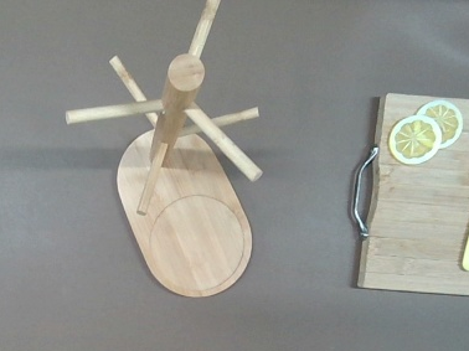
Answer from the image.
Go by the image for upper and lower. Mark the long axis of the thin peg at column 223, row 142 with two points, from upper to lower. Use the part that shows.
column 188, row 107 and column 258, row 178
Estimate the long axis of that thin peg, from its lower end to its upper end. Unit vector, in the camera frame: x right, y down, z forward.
(-0.66, -0.68, 0.31)
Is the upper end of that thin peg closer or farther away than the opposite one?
farther away
